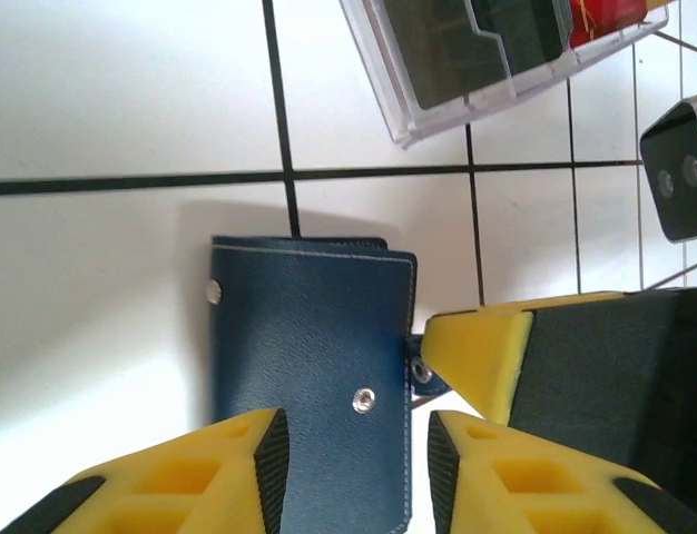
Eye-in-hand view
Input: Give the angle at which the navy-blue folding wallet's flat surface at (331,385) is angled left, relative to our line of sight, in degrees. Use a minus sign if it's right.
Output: -32
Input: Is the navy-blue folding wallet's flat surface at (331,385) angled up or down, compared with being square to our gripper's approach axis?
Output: up
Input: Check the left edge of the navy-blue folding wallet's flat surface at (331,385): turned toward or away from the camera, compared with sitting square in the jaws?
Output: toward
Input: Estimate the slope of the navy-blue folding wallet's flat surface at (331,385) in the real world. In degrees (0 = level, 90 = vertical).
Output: 4°
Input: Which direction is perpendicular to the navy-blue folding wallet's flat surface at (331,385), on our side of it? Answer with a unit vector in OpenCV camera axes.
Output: (0.54, 0.04, -0.84)
